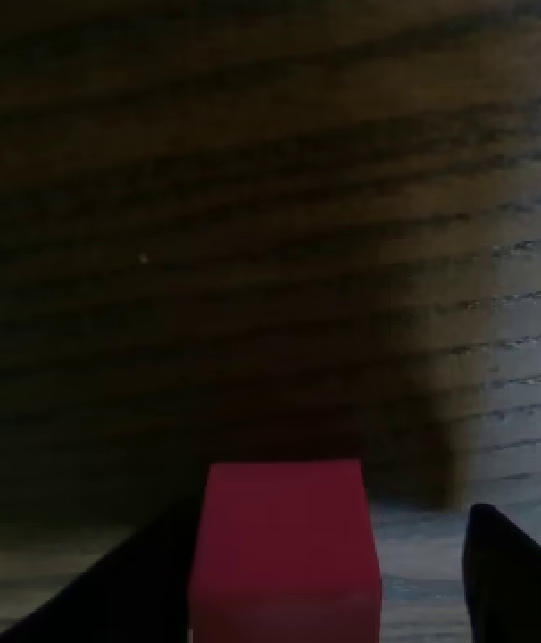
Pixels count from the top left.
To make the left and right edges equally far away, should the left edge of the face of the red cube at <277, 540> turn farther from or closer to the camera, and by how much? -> Turn it 1° closer to the camera.
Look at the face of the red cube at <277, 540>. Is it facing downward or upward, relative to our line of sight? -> Up.
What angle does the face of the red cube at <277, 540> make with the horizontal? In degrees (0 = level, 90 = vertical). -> 89°.
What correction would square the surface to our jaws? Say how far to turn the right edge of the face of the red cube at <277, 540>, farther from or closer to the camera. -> Turn it 3° closer to the camera.
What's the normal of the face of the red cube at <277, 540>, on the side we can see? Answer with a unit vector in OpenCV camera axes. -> (-0.01, -0.90, -0.43)
